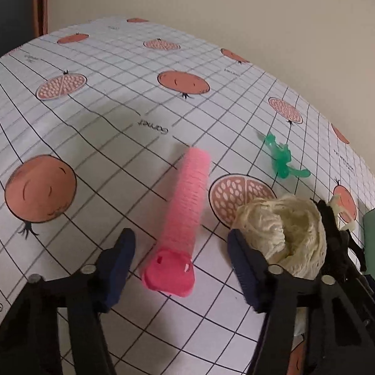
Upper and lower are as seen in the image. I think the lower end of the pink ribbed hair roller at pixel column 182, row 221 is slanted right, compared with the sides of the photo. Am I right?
no
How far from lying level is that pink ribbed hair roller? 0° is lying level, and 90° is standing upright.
3 degrees
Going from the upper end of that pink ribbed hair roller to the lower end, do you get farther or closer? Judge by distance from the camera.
closer
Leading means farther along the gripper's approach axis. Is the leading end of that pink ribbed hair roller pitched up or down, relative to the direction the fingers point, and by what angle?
up by 39 degrees
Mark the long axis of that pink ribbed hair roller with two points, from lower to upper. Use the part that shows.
column 164, row 293 and column 199, row 148
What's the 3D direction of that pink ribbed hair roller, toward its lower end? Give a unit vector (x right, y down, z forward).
x=-0.20, y=0.80, z=-0.56
